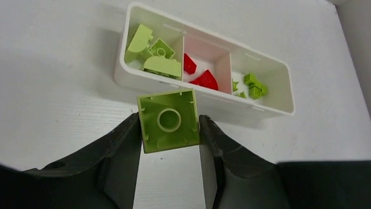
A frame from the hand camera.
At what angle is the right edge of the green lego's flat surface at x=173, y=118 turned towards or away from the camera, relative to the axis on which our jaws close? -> 7° away
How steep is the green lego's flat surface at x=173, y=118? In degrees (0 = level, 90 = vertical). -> 27°
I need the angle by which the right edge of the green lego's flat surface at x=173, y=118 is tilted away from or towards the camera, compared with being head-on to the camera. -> 5° away
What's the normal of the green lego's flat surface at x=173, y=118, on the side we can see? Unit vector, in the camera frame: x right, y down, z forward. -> (0.13, -0.06, -0.99)
